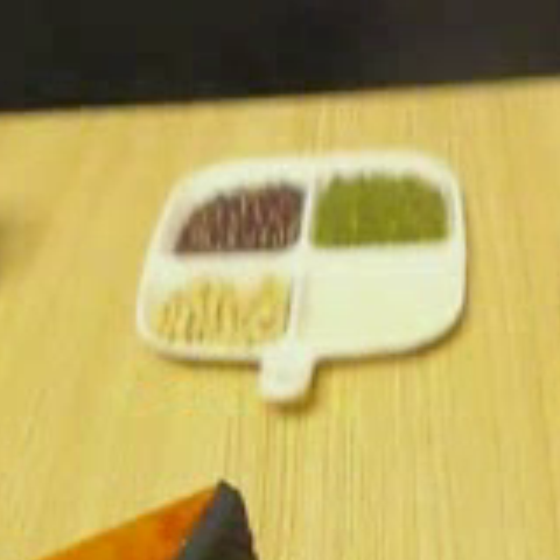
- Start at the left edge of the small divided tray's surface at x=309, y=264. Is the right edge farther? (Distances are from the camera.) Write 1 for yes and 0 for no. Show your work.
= Normal (right, down, forward): x=-0.19, y=-0.74, z=-0.64
Result: 0
